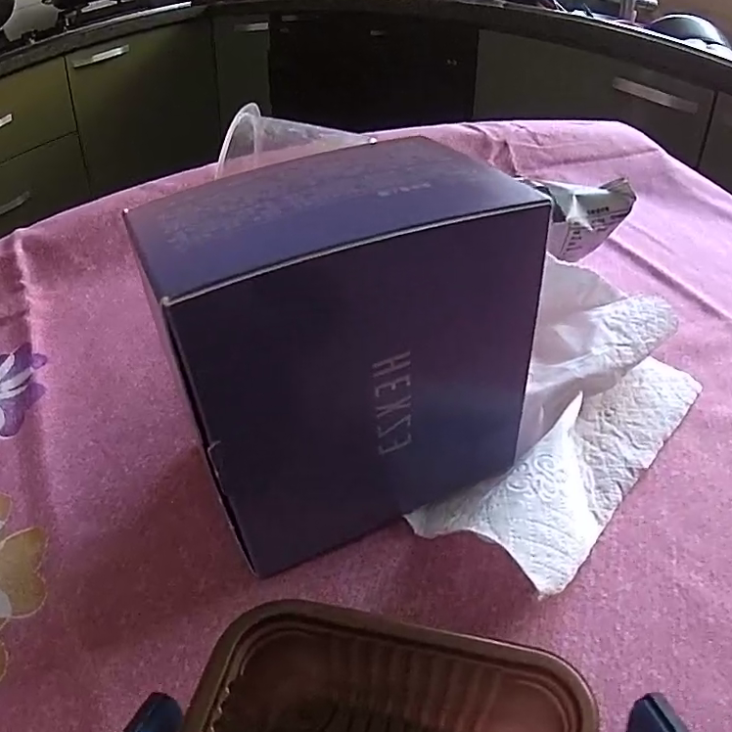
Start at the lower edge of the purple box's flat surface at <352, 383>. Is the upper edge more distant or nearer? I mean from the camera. nearer
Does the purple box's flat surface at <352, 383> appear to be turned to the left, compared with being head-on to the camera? no
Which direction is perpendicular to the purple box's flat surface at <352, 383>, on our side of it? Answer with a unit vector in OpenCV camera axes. x=0.44, y=0.51, z=-0.74
